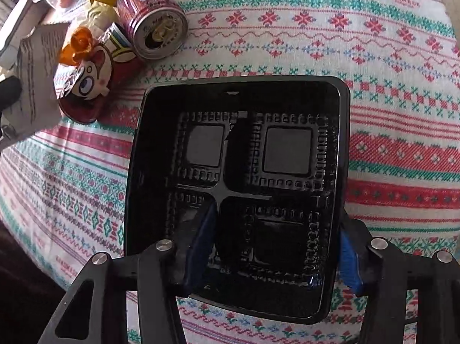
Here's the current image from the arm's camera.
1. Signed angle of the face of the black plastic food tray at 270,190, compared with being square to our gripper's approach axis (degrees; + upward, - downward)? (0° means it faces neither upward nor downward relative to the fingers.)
29
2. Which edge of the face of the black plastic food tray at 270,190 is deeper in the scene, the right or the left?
Left.
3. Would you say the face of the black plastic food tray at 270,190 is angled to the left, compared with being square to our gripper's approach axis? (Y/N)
Y
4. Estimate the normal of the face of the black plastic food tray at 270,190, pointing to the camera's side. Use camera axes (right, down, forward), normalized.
(-0.38, -0.11, -0.92)
